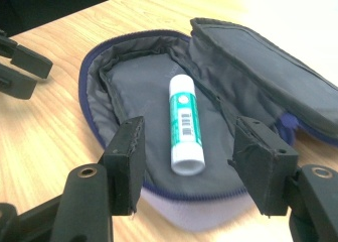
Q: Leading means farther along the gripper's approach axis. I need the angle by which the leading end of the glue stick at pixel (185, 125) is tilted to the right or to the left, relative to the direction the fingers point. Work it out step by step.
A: Ends: upper (179, 74); lower (190, 175)
Axis, lower to upper (right, down, forward): (-0.03, -0.77, 0.64)
Fingers: (0.01, -0.31, 0.95)
Result: To the left by 3 degrees.
